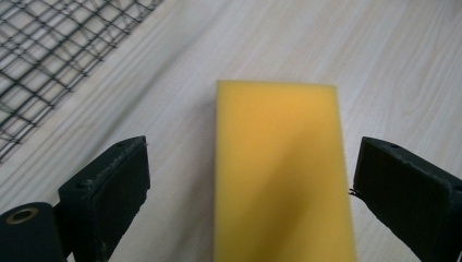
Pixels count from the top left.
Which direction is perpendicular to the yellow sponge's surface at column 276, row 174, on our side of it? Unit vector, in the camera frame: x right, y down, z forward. [0.08, -0.26, -0.96]
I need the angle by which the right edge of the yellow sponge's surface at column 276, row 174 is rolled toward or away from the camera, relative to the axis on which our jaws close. 5° away
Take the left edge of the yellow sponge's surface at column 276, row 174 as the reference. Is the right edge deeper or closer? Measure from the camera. deeper
